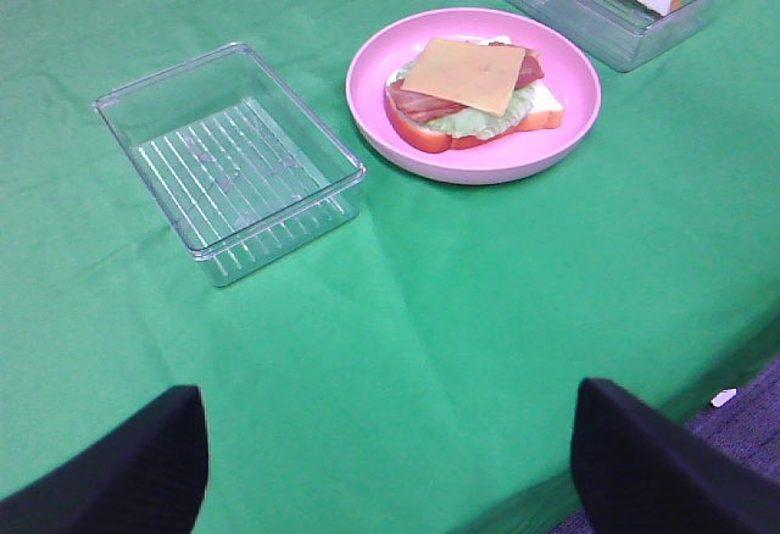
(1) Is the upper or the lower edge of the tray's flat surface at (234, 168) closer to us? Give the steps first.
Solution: Normal (right, down, forward): [-0.02, -0.59, -0.81]
Result: The lower edge
